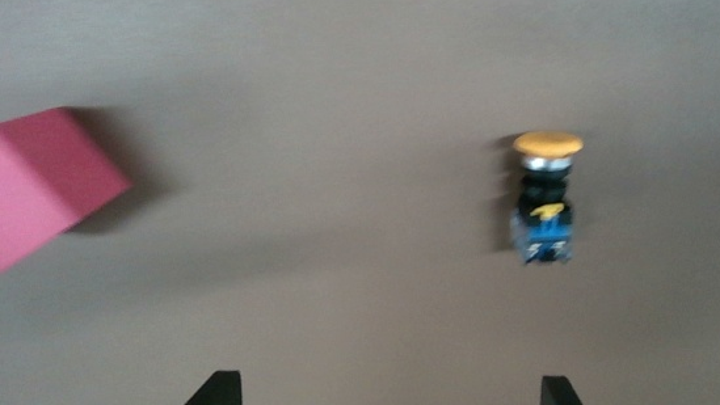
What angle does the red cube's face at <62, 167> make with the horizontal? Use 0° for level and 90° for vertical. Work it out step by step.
Normal (right, down, forward): [0.84, -0.49, -0.23]
Up: [-0.05, 0.35, -0.94]
Result: 90°
